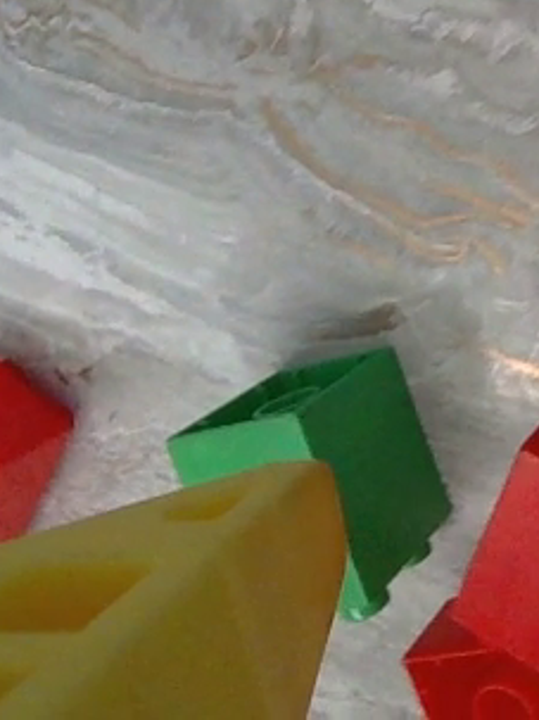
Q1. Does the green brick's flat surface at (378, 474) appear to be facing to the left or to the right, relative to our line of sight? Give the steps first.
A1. Normal (right, down, forward): x=0.70, y=-0.16, z=-0.70
Result: right

